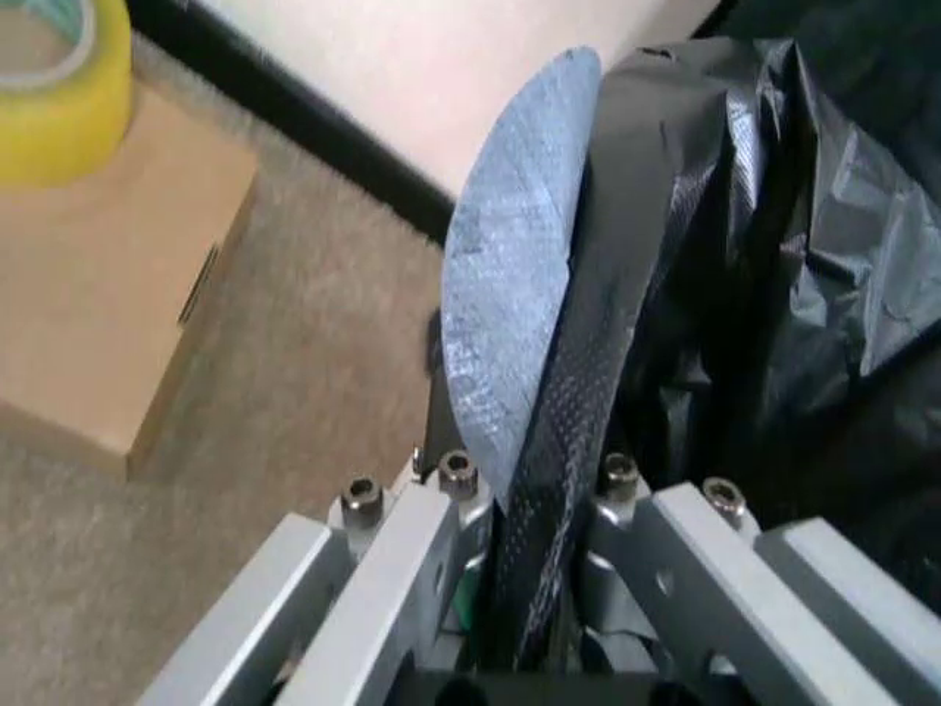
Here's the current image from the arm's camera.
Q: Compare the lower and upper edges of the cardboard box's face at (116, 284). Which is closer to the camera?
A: Lower.
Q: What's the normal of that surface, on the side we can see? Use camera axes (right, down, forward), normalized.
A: (0.53, -0.36, -0.77)
